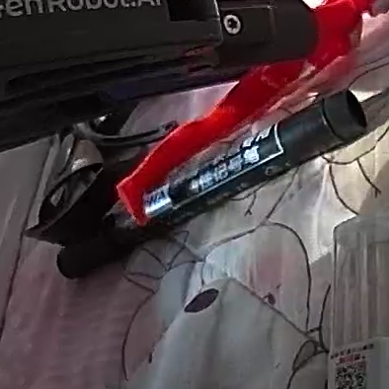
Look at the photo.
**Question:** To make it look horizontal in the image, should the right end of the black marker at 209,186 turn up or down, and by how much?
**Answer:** Turn it down by 28 deg.

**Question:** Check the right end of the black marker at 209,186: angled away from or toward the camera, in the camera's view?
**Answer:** Toward.

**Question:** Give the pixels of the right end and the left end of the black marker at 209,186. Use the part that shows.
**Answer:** 363,110 and 59,271

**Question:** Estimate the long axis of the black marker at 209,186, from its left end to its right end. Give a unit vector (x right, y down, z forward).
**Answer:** (0.63, -0.33, -0.70)

